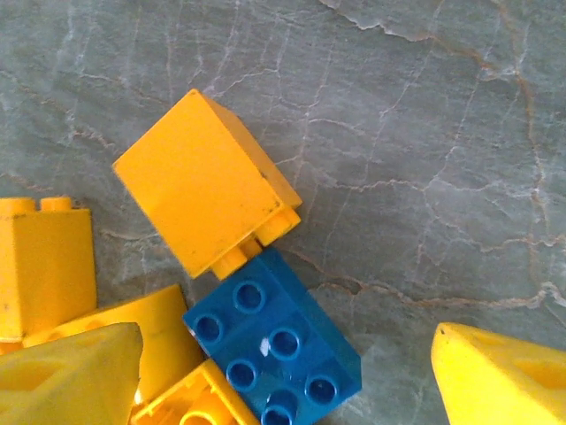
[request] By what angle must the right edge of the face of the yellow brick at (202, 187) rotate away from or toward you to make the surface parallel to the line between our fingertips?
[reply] turn it 10° away from me
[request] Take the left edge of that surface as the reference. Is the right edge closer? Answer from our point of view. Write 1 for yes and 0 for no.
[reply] 1
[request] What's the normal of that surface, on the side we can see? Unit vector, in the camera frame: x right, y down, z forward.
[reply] [-0.19, 0.06, -0.98]
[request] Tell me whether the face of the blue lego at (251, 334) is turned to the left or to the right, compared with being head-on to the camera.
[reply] to the left
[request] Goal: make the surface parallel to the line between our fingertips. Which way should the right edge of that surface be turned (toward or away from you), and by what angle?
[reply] turn it 10° away from me
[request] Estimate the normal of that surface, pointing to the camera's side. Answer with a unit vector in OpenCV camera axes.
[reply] [-0.19, 0.01, -0.98]
